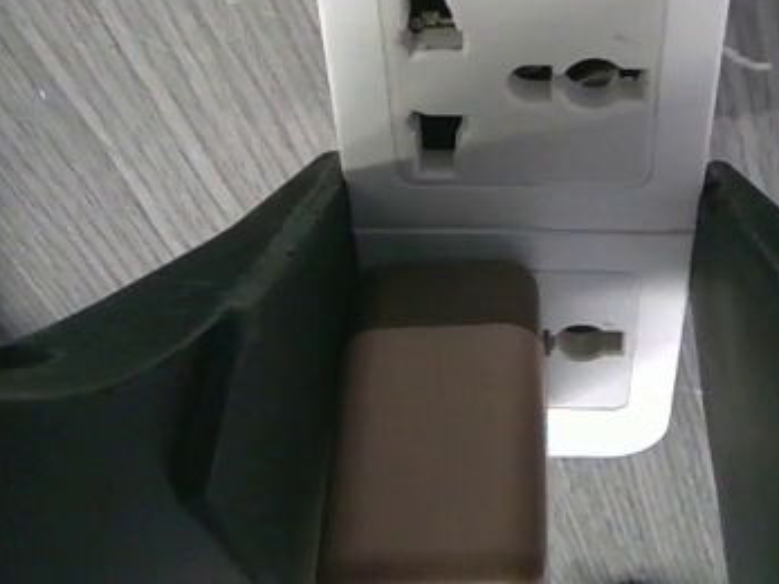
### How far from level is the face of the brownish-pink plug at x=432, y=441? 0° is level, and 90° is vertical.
81 degrees

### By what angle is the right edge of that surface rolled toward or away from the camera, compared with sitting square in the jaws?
2 degrees away from the camera

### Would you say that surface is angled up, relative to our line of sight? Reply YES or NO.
YES

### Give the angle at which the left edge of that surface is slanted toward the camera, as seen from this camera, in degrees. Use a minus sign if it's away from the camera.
-3

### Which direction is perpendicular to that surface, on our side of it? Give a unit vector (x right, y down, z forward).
x=-0.08, y=-0.53, z=-0.85

